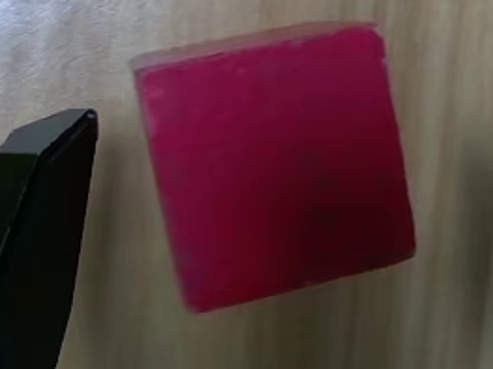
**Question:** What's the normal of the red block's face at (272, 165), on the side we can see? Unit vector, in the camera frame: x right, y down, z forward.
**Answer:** (0.18, 0.21, -0.96)

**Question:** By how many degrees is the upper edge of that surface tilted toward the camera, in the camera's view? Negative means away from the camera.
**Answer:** 11

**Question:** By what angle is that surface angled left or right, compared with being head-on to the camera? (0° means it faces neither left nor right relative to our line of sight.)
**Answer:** 13° right.

